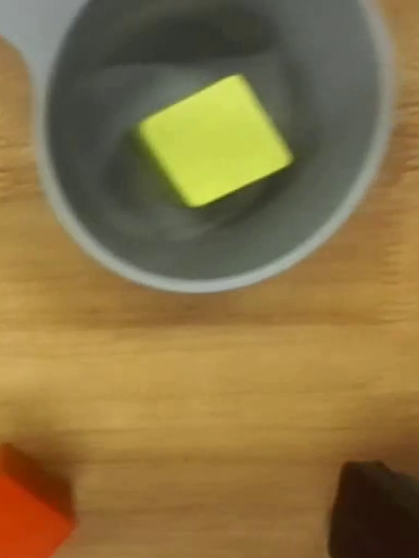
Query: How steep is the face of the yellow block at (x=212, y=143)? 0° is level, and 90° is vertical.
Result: 1°.
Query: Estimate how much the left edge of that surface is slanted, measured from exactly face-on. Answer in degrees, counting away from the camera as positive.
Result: -11
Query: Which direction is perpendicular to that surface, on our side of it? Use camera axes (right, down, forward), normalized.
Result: x=0.20, y=0.15, z=-0.97
